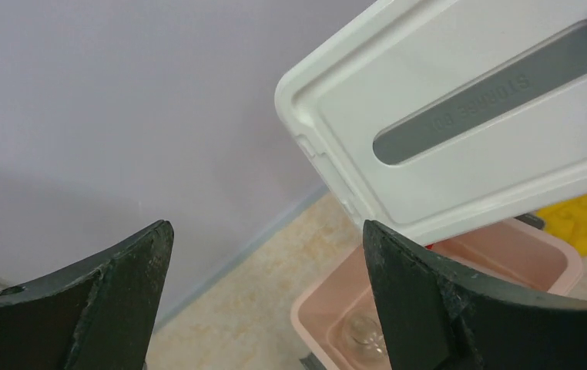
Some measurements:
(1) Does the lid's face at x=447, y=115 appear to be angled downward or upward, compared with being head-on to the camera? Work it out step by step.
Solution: Normal (right, down, forward): (-0.30, 0.44, -0.85)
Result: down
